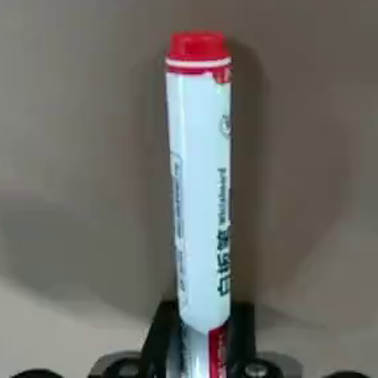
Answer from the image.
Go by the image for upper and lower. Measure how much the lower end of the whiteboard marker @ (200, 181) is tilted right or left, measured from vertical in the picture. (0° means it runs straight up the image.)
1 deg right
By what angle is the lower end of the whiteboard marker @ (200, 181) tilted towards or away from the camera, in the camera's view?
25 deg away
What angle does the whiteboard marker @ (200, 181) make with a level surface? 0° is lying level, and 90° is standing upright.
1 deg
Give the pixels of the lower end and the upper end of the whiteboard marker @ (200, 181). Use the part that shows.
(203, 332) and (197, 33)
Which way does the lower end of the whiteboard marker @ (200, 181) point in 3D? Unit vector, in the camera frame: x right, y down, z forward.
x=0.03, y=0.91, z=0.41
